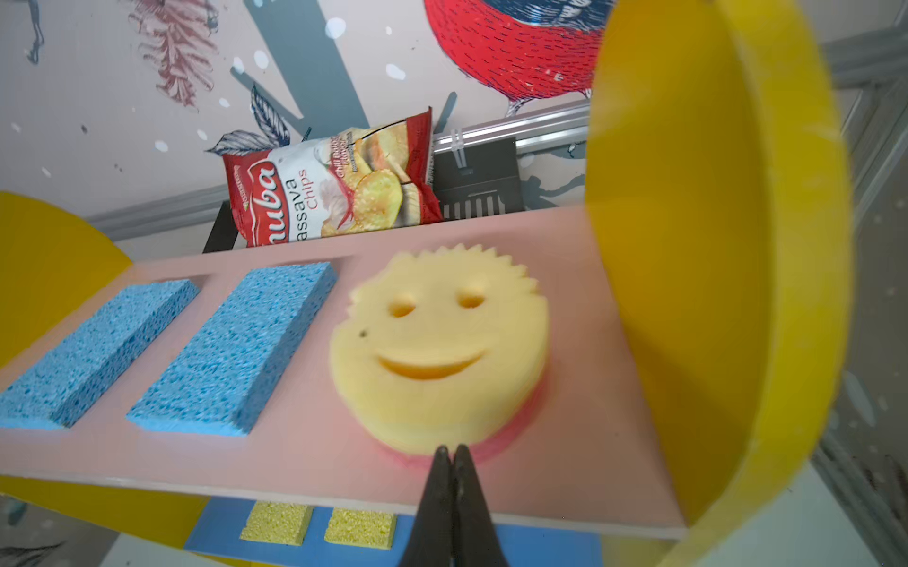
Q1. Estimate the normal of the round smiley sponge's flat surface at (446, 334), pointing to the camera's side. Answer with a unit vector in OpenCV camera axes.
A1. x=-0.20, y=-0.69, z=-0.69

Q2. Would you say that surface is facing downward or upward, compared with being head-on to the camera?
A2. Up.

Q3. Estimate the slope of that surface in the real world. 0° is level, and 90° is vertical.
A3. 3°.

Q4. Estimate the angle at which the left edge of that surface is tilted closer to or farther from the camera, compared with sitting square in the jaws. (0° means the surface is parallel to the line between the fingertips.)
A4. 12° farther.

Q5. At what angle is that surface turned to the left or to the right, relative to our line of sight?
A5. 15° left.

